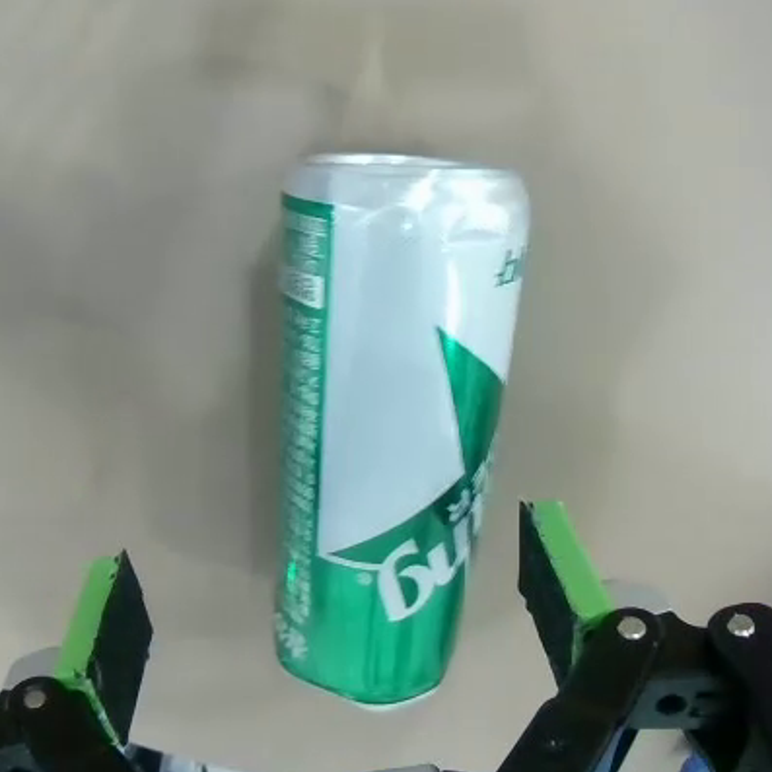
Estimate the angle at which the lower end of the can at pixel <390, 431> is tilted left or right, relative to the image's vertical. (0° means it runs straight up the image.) 8 deg left.
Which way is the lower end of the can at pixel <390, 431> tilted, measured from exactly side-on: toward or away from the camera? Away.
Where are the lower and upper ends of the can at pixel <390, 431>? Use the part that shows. <347, 703> and <424, 157>
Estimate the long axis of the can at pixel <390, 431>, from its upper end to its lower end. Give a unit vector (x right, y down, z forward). x=-0.12, y=0.94, z=0.32
